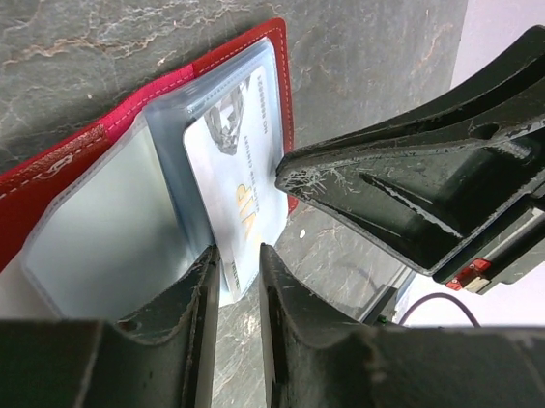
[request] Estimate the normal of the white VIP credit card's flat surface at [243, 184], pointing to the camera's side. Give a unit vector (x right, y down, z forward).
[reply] (0.90, 0.20, -0.39)
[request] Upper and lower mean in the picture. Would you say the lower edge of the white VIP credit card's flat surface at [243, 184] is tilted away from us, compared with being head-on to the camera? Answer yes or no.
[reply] yes
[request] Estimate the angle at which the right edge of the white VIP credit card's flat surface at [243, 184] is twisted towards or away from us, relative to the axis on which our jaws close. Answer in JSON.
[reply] {"direction": "away", "degrees": 60}
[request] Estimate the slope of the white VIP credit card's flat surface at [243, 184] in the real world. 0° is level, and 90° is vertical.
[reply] 7°
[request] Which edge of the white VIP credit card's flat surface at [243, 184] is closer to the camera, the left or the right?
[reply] the left edge
